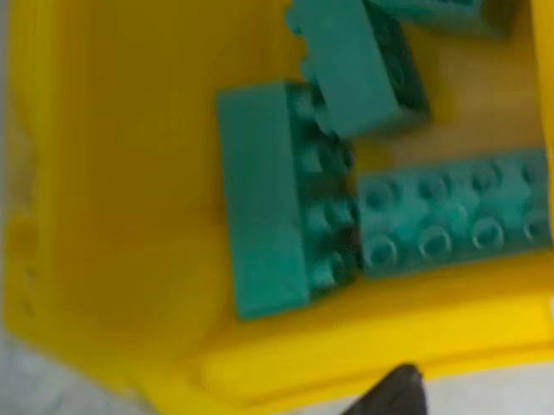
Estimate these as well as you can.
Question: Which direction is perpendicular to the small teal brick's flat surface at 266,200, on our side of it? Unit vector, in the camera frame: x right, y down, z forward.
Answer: [-0.49, 0.05, -0.87]

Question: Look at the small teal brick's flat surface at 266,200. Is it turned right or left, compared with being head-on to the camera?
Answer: Left.

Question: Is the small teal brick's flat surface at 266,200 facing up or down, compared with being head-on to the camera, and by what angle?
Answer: 3° down.

